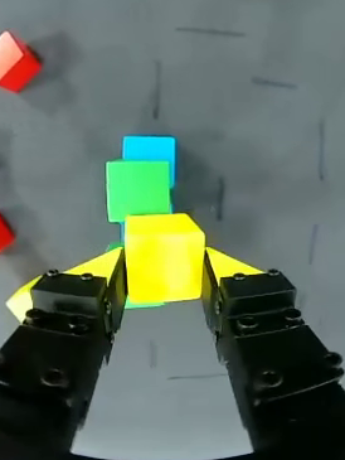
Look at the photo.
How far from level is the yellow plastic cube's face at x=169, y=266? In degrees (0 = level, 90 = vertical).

4 degrees

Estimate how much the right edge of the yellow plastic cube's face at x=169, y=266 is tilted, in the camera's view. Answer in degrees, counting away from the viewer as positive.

6

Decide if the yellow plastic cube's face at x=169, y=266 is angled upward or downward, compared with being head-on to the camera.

Downward

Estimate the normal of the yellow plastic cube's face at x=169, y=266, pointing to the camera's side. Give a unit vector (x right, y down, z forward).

(0.10, 0.32, -0.94)

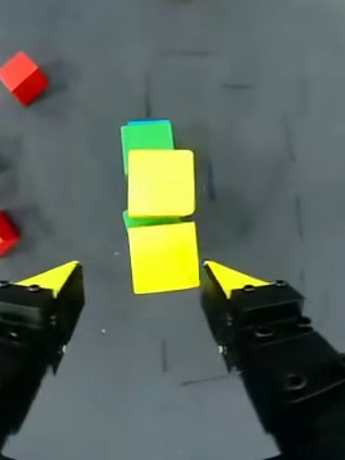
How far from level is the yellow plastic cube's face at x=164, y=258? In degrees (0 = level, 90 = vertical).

1 degree

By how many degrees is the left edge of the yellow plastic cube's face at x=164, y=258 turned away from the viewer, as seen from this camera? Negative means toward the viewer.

-6

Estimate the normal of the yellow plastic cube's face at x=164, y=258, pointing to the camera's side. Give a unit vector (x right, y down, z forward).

(0.13, 0.04, -0.99)

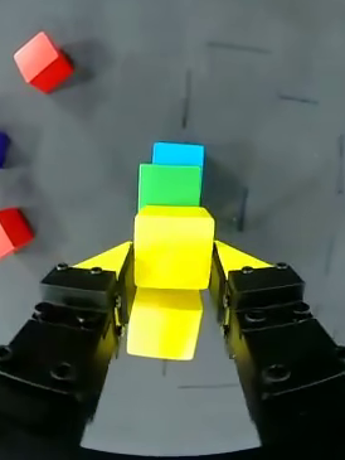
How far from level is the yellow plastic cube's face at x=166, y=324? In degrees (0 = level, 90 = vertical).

1 degree

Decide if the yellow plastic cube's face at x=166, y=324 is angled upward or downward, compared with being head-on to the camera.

Downward

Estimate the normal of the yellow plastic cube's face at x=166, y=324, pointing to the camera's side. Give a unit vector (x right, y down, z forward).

(-0.02, 0.23, -0.97)

